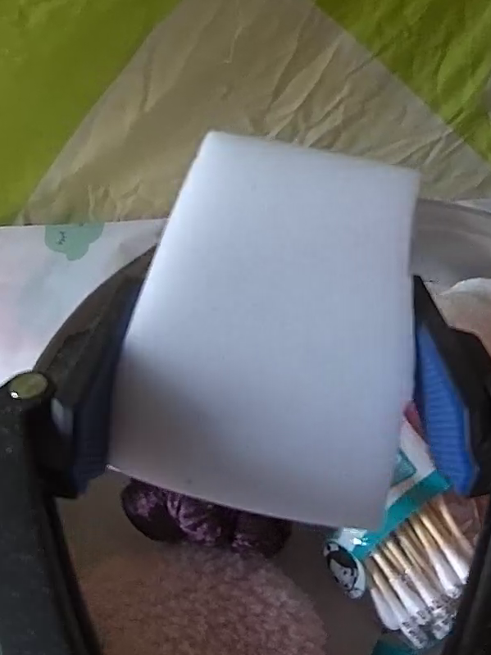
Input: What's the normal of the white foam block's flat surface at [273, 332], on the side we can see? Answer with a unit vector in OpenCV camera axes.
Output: x=0.00, y=-0.37, z=-0.93
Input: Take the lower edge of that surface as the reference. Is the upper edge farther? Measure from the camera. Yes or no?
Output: yes
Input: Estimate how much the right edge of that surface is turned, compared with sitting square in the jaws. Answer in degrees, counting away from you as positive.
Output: 1
